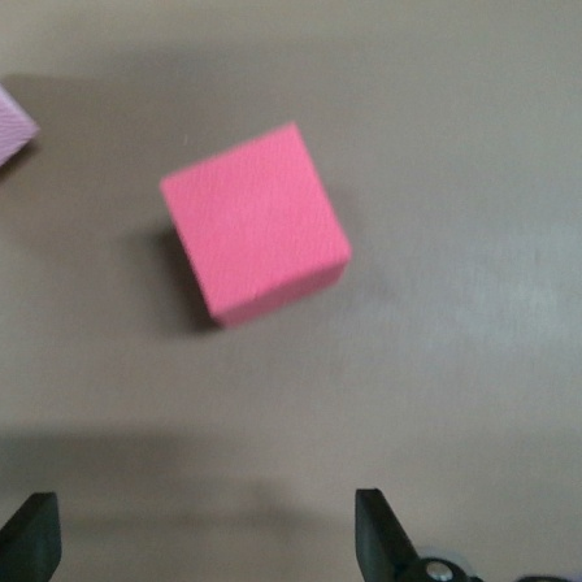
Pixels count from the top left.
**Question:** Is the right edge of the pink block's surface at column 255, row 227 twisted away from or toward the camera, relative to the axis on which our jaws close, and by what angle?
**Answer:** toward by 6 deg

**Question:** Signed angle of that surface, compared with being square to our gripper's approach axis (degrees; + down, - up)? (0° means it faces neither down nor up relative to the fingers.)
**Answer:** -14

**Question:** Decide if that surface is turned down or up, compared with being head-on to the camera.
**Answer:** up

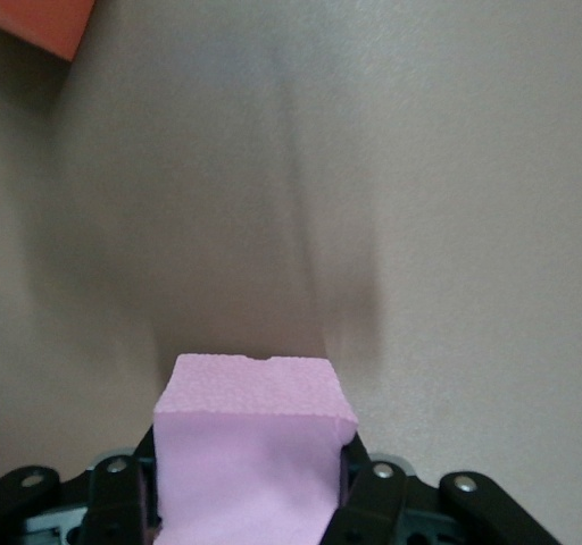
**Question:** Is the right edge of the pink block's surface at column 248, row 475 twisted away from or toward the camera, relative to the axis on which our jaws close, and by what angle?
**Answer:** away by 6 deg

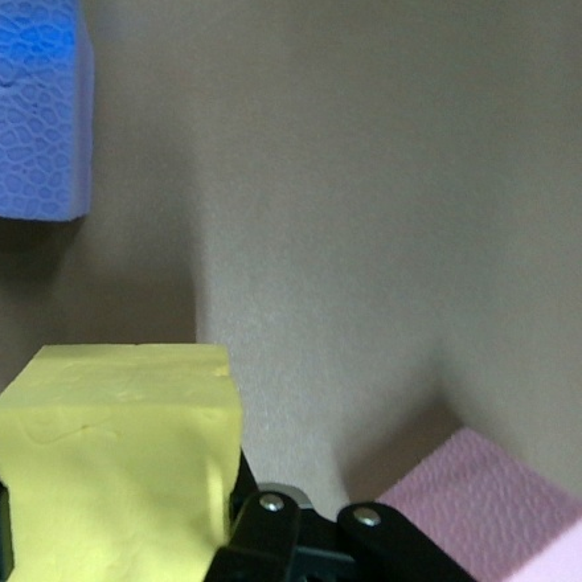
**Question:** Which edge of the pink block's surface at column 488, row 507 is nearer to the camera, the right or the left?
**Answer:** right

